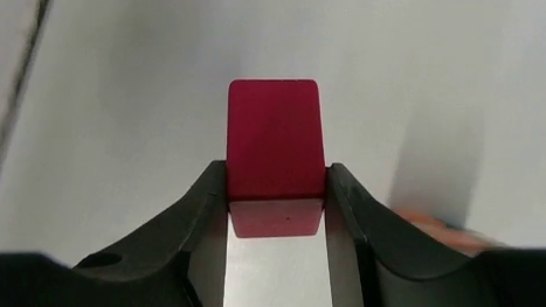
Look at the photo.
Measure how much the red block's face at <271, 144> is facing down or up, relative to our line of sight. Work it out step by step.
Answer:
Normal (right, down, forward): x=0.03, y=-0.41, z=-0.91
Result: 26 degrees up
